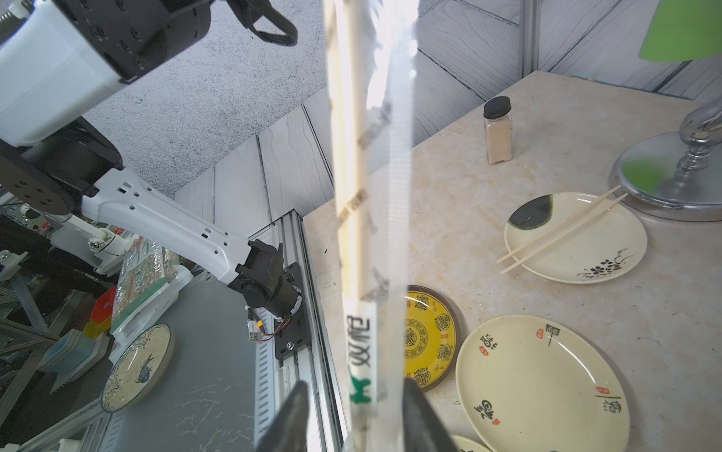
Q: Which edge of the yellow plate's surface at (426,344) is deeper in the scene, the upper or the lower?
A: Upper
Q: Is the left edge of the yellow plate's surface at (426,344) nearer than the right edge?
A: No
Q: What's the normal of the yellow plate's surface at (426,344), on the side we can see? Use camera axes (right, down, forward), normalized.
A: [-0.38, -0.65, -0.65]
